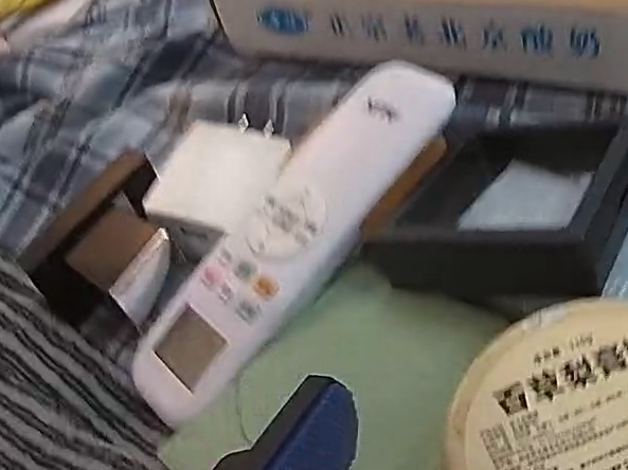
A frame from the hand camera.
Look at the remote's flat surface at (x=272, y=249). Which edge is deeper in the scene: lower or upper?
the upper edge

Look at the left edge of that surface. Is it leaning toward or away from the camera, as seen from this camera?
away from the camera

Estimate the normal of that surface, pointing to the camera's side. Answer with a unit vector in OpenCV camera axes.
x=-0.42, y=-0.53, z=-0.74

